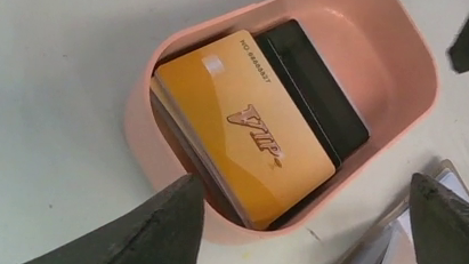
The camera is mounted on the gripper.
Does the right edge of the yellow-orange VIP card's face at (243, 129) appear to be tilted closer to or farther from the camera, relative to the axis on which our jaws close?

farther

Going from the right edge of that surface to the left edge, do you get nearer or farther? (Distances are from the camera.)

nearer

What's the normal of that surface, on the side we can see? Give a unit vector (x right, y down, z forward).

x=0.39, y=-0.29, z=-0.88

